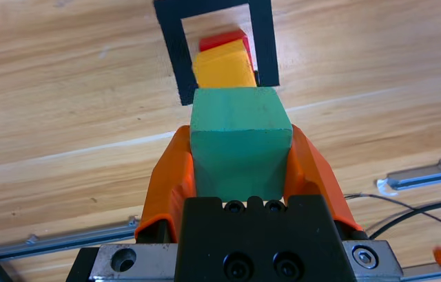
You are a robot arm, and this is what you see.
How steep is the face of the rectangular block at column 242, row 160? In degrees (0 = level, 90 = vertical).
4°
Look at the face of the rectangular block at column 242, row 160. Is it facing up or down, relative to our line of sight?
Down
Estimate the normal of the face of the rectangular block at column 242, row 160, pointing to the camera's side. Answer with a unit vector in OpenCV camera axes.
x=0.01, y=0.55, z=-0.84
